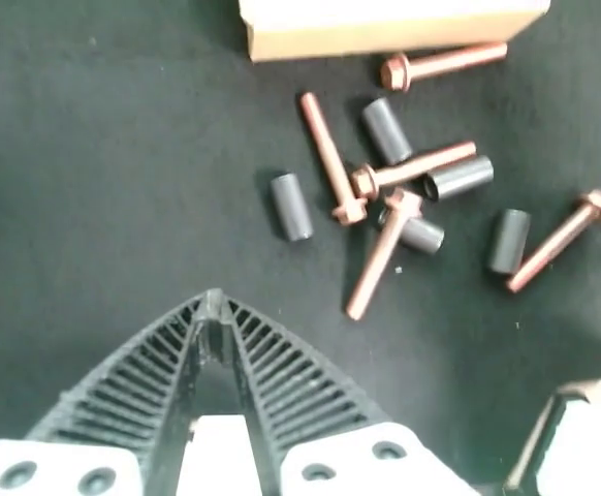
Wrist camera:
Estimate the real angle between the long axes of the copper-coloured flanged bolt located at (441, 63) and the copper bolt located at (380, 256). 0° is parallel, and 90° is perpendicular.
57 deg
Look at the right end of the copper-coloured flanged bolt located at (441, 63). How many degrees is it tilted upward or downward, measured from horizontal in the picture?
Up by 13 deg
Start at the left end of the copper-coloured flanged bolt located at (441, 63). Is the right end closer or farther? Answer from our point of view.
Farther
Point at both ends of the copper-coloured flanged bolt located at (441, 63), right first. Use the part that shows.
(507, 48) and (381, 77)
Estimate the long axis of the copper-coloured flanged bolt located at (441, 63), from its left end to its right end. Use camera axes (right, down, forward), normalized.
(0.94, -0.27, 0.22)
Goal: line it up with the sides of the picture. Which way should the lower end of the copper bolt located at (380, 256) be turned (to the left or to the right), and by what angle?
Turn it right by 26 deg
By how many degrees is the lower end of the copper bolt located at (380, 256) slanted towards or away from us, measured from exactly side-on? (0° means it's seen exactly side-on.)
Away by 12 deg
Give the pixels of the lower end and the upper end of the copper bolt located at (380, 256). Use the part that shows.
(350, 317) and (411, 192)
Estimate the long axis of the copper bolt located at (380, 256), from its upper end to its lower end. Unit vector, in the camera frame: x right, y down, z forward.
(-0.38, 0.89, 0.26)
